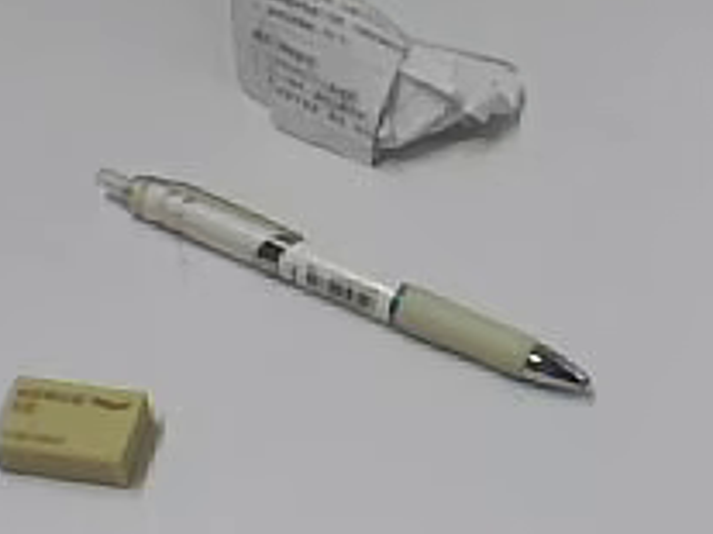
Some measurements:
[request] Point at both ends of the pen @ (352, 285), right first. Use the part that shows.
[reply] (591, 389) and (99, 174)
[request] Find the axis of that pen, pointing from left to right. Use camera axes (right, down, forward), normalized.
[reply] [0.85, 0.37, -0.39]
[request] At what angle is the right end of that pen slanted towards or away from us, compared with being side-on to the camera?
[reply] 23° towards
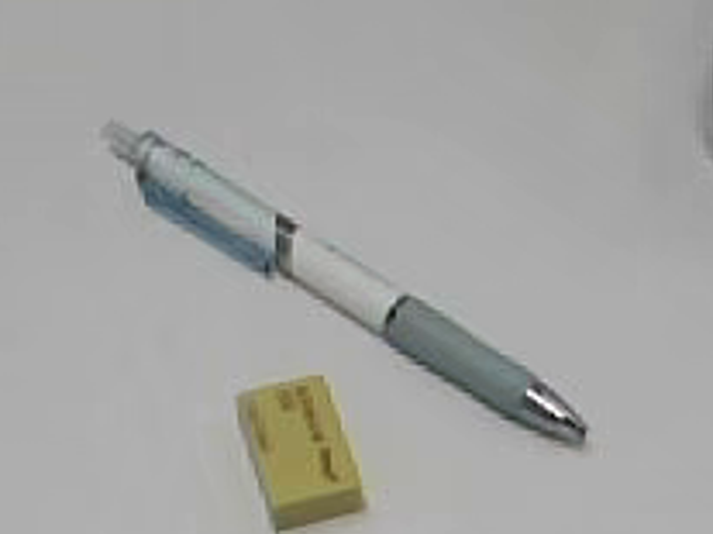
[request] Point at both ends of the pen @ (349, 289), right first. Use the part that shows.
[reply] (587, 434) and (100, 137)
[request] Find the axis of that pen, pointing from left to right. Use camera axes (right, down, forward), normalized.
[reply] [0.79, 0.46, -0.40]
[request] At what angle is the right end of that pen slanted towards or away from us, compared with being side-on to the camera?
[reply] 24° towards
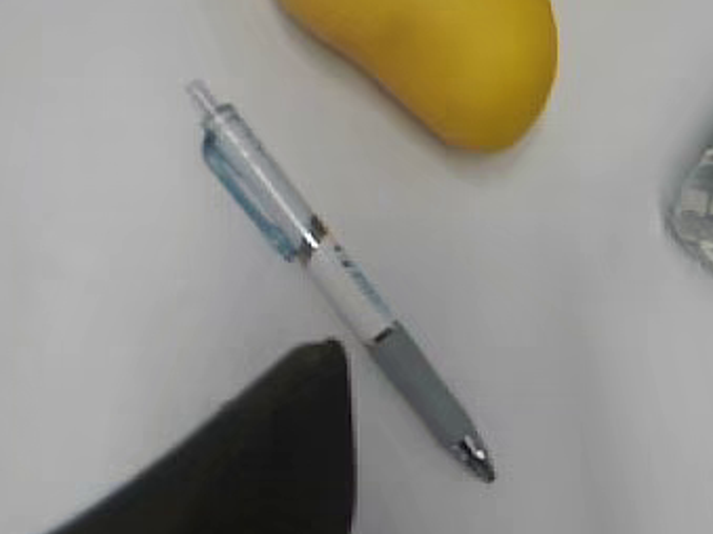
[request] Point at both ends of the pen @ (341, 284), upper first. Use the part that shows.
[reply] (183, 88) and (495, 477)
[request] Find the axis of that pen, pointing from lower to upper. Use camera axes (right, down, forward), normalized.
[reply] [-0.62, -0.78, 0.03]
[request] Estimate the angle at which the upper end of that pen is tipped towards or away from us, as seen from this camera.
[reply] 1° away
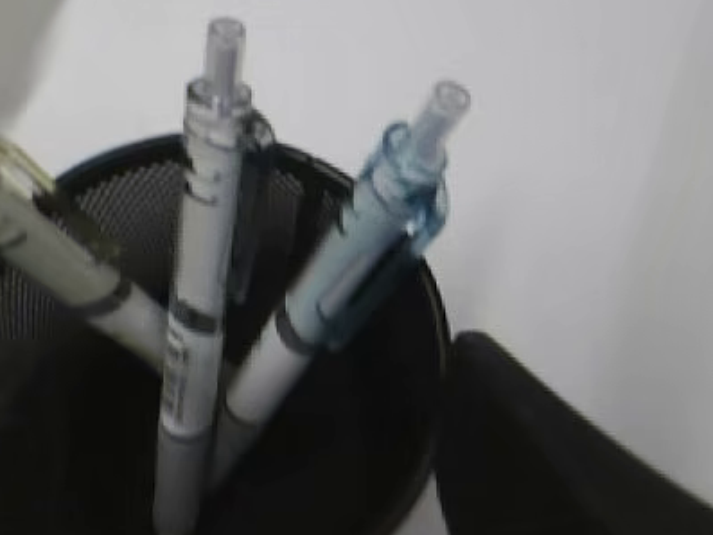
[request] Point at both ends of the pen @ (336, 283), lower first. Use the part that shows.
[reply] (201, 473) and (472, 94)
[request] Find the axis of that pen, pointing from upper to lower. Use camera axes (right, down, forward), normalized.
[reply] [-0.41, 0.57, 0.71]
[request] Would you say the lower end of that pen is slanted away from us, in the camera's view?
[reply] yep
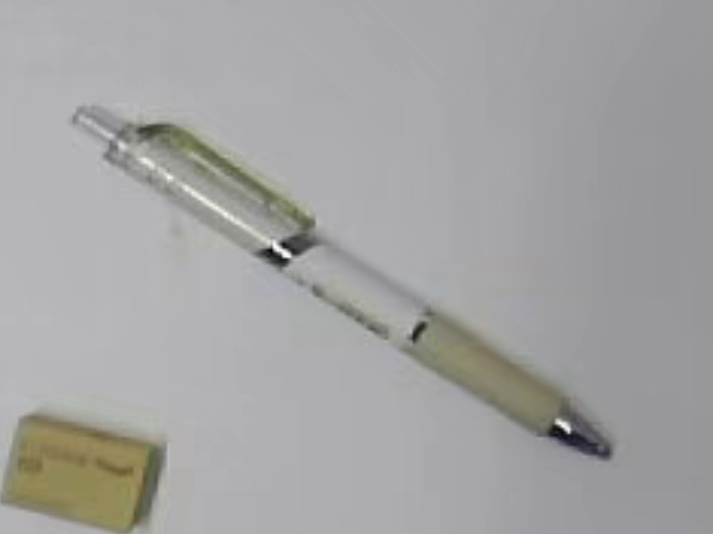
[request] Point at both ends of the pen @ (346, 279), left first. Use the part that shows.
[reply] (83, 102) and (608, 455)
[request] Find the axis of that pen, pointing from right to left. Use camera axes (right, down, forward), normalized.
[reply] [-0.83, -0.56, -0.02]
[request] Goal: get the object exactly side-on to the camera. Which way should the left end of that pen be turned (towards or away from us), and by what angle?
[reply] turn it 1° away from us
